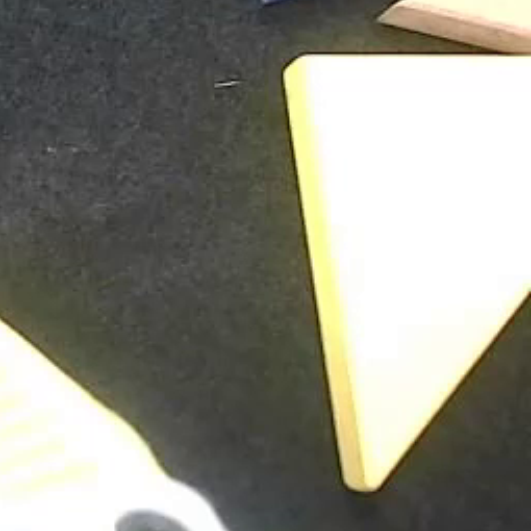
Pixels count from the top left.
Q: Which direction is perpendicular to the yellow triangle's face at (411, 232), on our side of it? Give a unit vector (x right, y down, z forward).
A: x=0.34, y=-0.19, z=-0.92
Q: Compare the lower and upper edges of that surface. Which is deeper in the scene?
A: upper
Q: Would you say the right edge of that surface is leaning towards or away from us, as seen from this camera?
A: away
